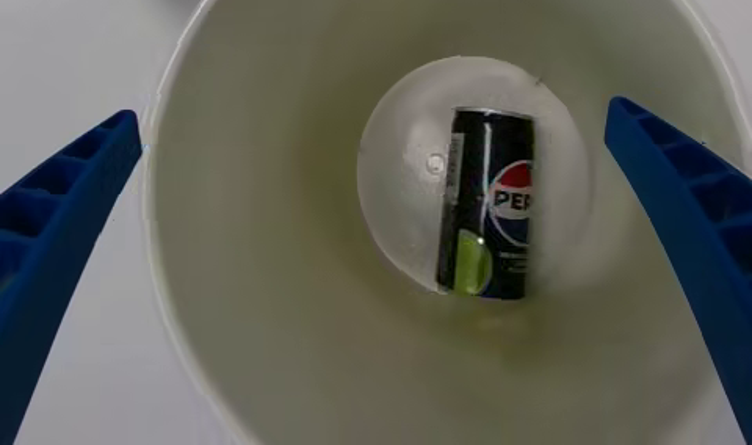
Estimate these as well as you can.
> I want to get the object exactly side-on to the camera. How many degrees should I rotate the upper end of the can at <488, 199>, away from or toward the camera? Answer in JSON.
{"turn": "away", "degrees": 4}
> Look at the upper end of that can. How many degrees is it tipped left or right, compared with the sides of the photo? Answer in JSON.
{"direction": "right", "degrees": 3}
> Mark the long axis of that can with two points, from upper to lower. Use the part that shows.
<493, 109> and <482, 298>
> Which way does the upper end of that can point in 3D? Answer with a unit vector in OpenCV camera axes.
x=0.11, y=-0.99, z=-0.12
